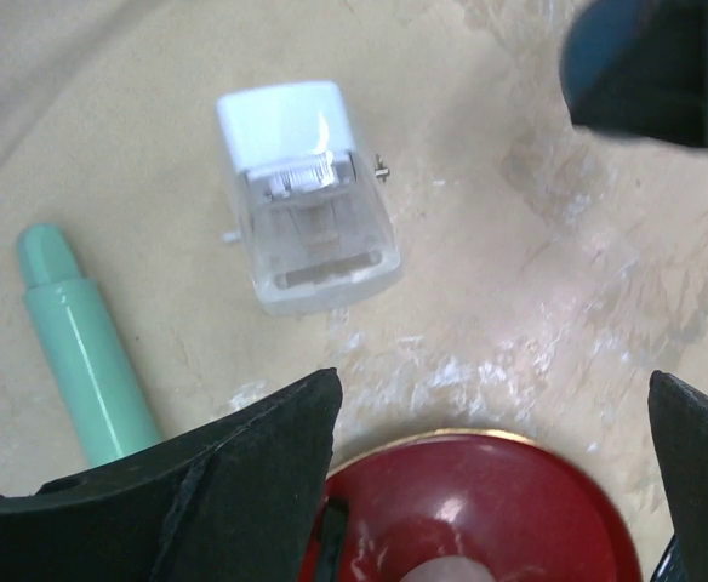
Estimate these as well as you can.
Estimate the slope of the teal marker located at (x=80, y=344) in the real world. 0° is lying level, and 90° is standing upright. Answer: 4°
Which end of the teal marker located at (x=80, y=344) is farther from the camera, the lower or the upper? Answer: The upper end
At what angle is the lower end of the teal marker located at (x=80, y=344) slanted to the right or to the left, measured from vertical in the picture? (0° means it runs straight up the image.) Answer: 22° to the right
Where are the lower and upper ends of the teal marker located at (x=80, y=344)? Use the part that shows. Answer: (x=125, y=456) and (x=32, y=225)
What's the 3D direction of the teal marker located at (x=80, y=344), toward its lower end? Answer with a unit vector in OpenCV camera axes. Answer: (0.34, 0.93, -0.09)
